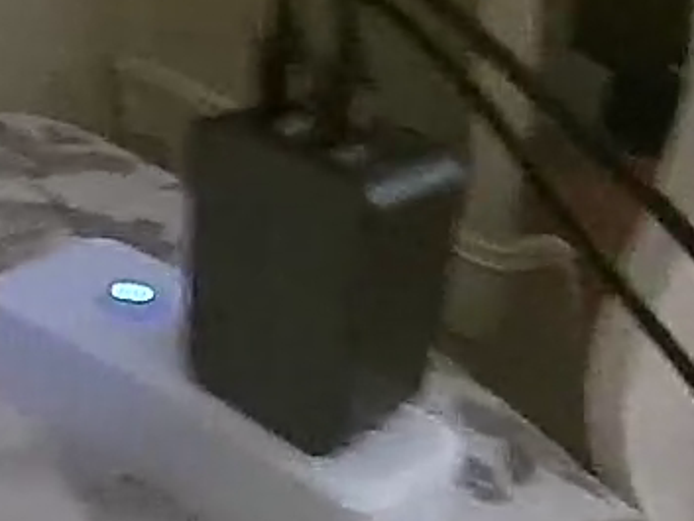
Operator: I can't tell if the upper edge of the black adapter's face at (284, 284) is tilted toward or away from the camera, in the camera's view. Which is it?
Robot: toward
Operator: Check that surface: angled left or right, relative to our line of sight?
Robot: left
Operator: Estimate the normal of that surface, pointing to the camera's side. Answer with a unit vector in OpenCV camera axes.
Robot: x=-0.50, y=0.31, z=-0.81
